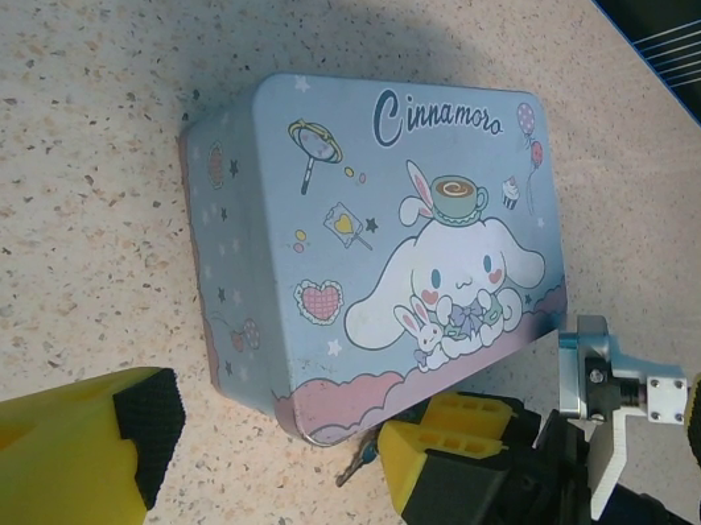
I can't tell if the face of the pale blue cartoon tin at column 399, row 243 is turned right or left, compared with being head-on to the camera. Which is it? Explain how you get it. Normal (right, down, forward): [0.59, 0.01, -0.81]
Result: Right.
